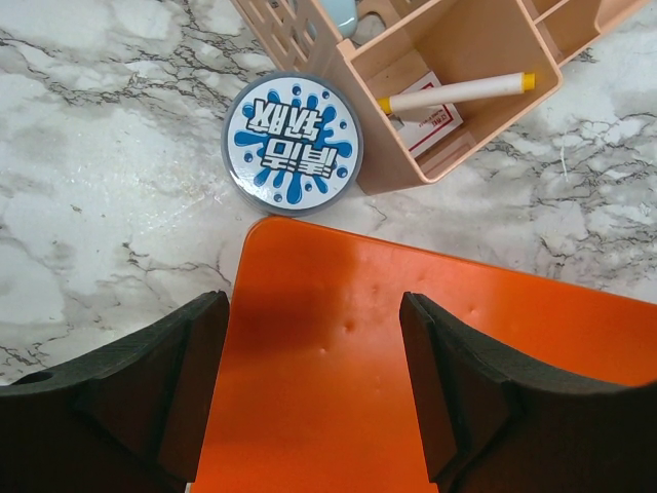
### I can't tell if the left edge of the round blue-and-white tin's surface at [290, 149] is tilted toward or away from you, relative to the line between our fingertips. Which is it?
toward me

